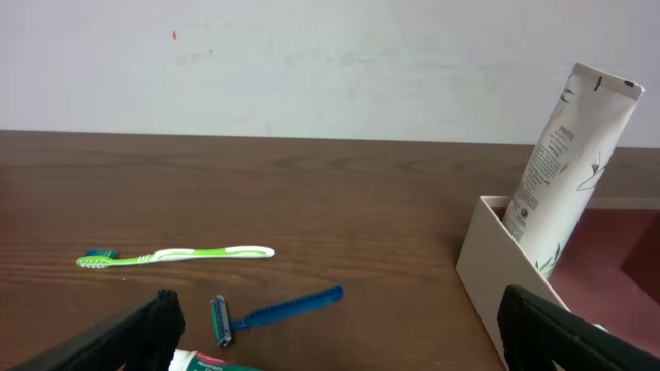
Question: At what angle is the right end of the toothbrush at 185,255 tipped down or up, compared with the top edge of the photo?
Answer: 4° up

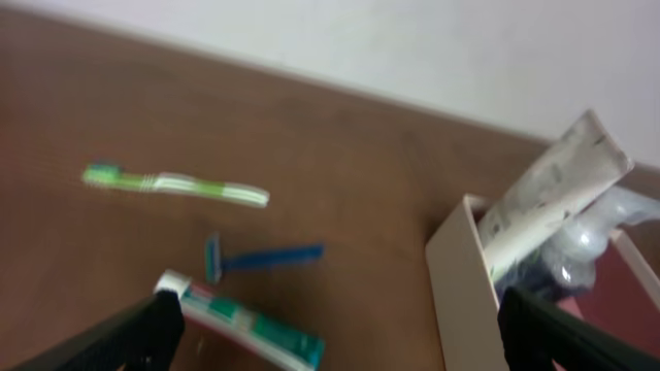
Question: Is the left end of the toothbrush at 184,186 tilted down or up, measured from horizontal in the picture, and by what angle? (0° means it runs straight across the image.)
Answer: 7° up

